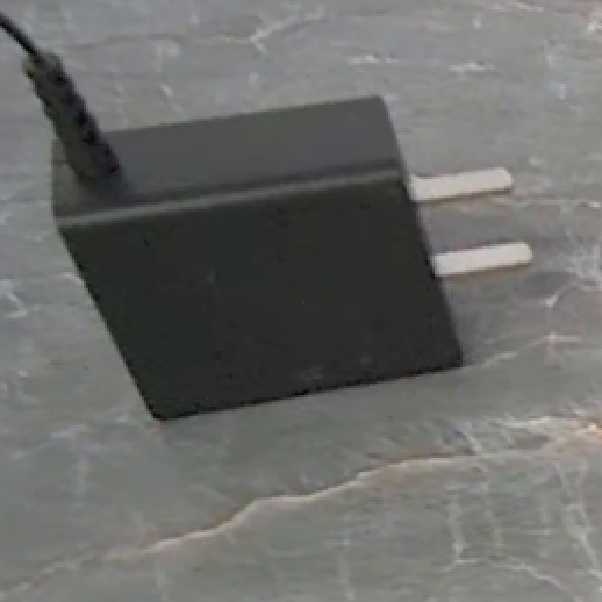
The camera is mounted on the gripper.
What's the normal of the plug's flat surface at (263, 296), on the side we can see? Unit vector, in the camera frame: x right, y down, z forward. x=0.03, y=0.51, z=-0.86
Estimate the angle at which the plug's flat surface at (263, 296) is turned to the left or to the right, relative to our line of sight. 1° right
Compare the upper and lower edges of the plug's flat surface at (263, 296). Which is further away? Lower
